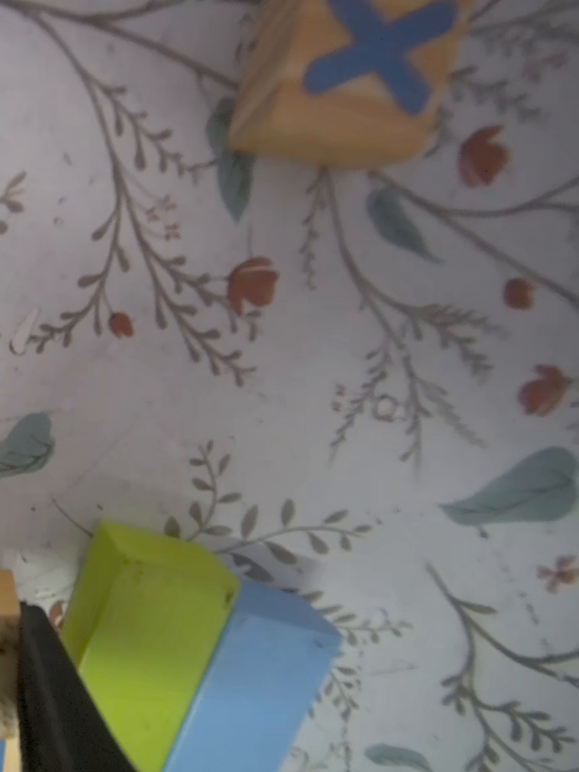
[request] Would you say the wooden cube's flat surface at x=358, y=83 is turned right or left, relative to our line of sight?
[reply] right
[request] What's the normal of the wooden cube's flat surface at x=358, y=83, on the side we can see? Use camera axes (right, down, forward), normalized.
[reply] [0.62, 0.24, -0.75]
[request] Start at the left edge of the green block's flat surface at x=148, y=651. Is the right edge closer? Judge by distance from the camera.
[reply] no
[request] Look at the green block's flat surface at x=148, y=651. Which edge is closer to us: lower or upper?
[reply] upper
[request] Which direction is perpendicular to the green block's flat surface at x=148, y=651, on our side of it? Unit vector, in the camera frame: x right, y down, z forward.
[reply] [0.60, 0.23, -0.77]
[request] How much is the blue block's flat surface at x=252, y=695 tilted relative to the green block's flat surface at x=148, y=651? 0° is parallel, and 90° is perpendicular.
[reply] 3 deg
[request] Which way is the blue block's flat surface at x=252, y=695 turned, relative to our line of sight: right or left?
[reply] right
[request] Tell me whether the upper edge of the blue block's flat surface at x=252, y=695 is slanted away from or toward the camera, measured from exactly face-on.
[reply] toward
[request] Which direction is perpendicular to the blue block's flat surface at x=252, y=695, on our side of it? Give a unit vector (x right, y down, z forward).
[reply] [0.57, 0.21, -0.80]
